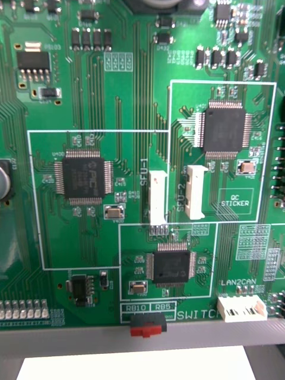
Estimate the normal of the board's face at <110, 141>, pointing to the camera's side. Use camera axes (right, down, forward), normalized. (0.08, 0.26, -0.96)
